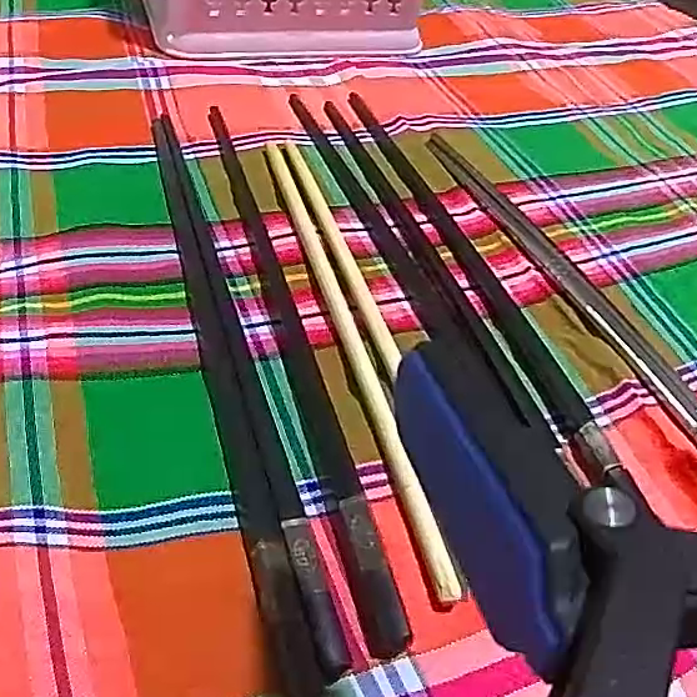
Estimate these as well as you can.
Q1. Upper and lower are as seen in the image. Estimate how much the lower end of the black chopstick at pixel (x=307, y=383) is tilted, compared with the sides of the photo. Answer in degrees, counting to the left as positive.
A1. -18

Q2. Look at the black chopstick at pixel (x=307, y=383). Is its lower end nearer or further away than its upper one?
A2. nearer

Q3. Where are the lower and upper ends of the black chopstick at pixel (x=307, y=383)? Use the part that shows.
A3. (x=395, y=656) and (x=212, y=107)

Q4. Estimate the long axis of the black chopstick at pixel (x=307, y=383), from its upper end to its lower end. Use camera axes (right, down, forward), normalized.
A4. (0.29, 0.70, -0.65)

